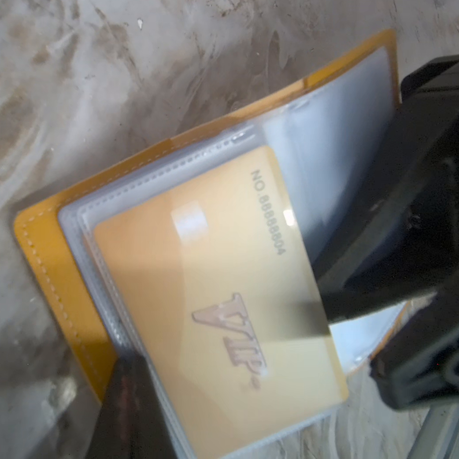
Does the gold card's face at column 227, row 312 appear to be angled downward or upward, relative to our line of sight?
Down
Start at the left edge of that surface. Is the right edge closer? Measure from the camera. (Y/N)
N
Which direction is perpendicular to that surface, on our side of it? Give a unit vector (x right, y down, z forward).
x=0.38, y=0.19, z=-0.91
